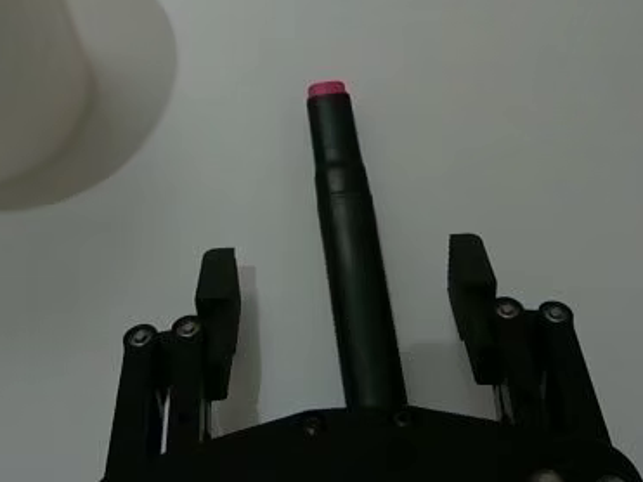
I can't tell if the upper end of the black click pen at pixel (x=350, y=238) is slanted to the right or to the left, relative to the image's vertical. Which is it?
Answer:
Left
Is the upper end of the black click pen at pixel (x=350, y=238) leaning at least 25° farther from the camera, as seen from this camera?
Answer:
No
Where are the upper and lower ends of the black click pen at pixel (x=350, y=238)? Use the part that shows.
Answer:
(x=325, y=82) and (x=378, y=411)
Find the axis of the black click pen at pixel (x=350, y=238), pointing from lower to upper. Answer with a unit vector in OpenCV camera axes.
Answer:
x=-0.14, y=-0.95, z=0.27
